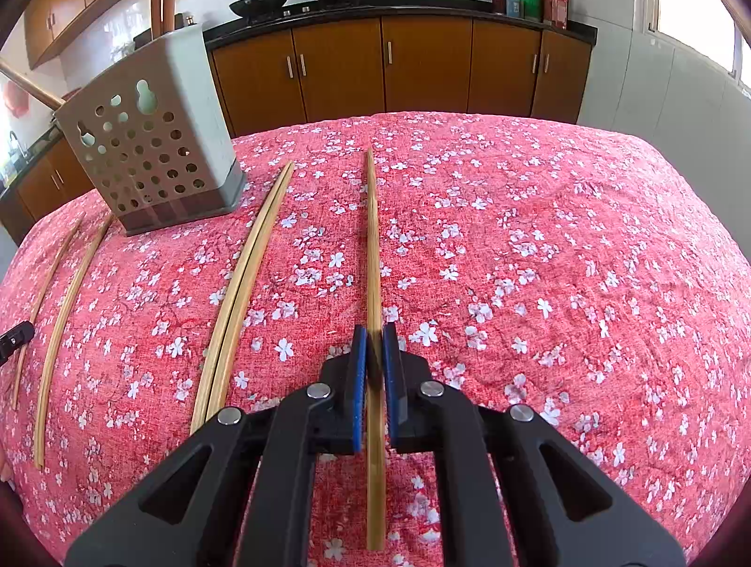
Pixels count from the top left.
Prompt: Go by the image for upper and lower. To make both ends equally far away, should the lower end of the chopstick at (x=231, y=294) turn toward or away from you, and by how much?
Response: Turn it 36° away from me

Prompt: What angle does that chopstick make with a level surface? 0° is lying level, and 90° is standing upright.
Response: 1°

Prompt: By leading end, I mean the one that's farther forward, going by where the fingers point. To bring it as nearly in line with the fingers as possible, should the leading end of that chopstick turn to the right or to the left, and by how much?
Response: Turn it 2° to the left

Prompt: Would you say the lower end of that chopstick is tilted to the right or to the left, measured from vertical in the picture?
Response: To the left

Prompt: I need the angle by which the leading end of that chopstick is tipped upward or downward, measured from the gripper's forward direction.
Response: 35° upward

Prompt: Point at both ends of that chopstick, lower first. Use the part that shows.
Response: (x=195, y=435) and (x=288, y=160)

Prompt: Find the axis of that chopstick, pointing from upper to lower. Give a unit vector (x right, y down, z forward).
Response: (-0.02, 0.81, -0.59)

